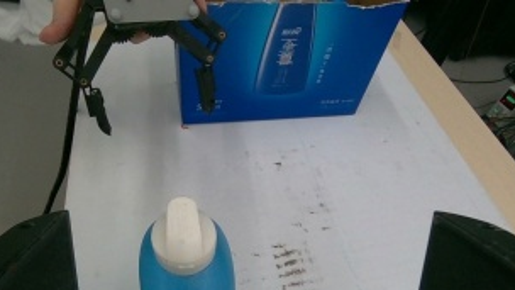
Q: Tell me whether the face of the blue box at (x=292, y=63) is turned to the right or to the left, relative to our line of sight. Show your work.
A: Normal (right, down, forward): x=0.19, y=0.73, z=-0.66
Result: Right
